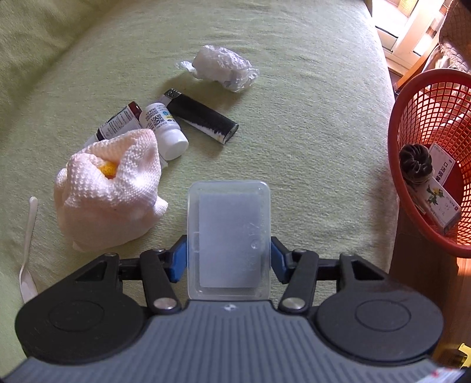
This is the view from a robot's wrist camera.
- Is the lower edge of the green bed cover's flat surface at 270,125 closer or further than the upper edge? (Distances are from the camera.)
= closer
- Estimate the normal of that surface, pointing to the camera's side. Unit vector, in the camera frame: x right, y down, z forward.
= (0.00, -0.26, -0.97)
